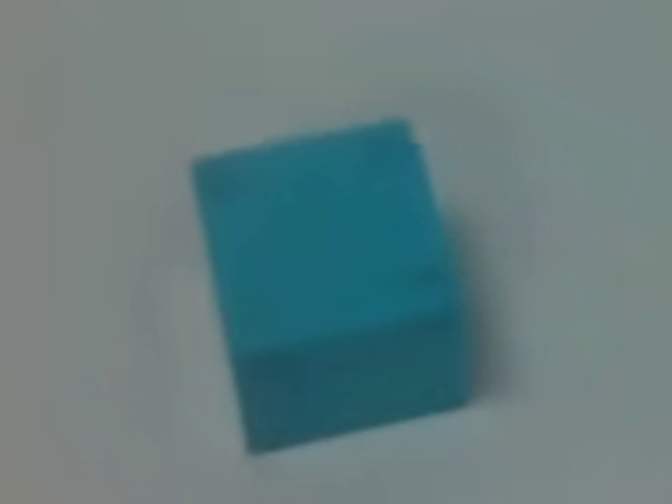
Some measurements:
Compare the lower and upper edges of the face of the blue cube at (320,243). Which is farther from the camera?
upper
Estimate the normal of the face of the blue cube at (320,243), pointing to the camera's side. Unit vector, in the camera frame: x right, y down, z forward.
(-0.04, -0.51, -0.86)
